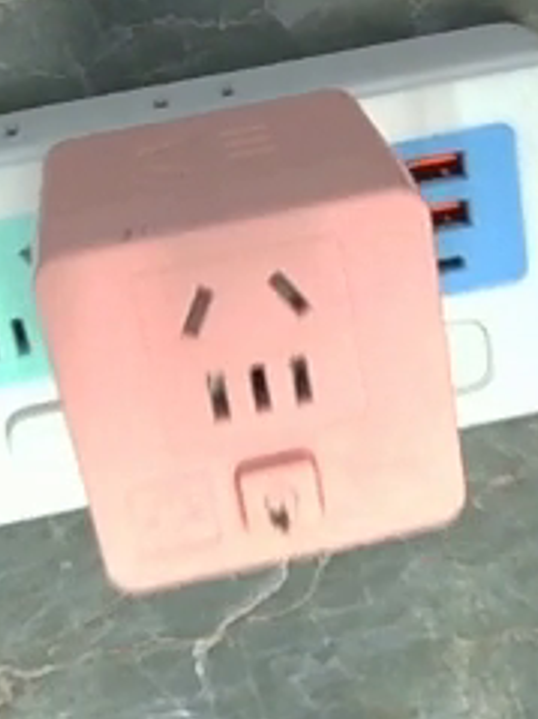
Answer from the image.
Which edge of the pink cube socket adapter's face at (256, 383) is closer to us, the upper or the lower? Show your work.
Normal (right, down, forward): [0.13, 0.41, -0.90]
Result: Upper
